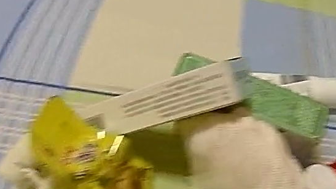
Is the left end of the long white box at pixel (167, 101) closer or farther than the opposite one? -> Farther.
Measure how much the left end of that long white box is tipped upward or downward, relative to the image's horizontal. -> Downward by 18 degrees.
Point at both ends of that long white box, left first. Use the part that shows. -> (83, 129) and (251, 75)
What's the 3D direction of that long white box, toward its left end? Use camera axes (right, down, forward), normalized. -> [-0.92, 0.30, 0.24]
